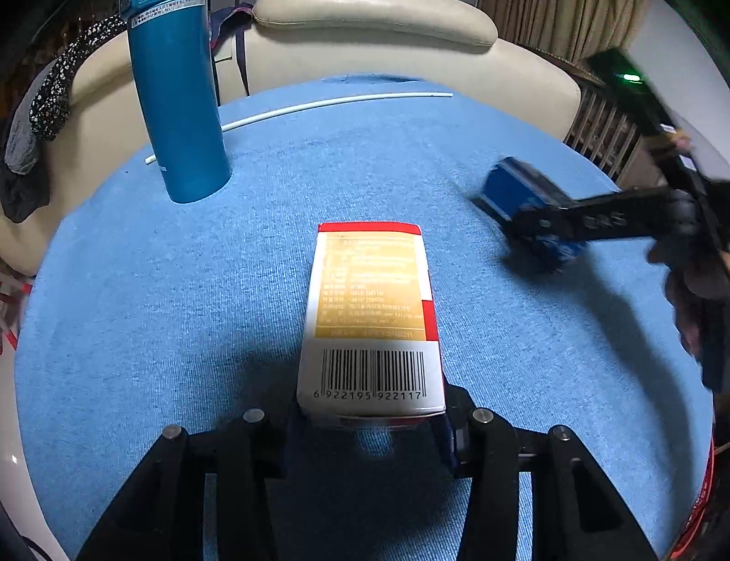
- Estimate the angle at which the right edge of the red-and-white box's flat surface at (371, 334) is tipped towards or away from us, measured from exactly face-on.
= away from us by 2 degrees
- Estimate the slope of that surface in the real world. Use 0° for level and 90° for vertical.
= 5 degrees
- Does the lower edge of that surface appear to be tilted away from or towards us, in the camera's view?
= towards us
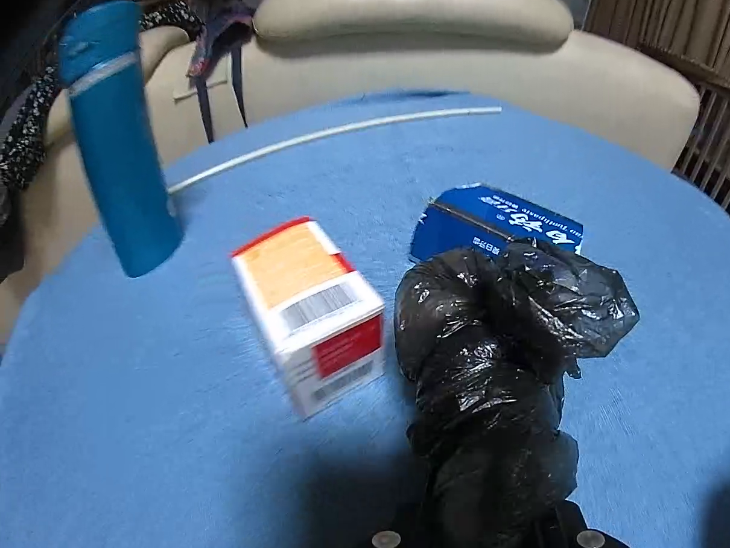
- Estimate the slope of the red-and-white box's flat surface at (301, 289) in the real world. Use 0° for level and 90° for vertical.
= 2 degrees
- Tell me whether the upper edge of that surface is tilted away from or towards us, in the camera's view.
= away from us
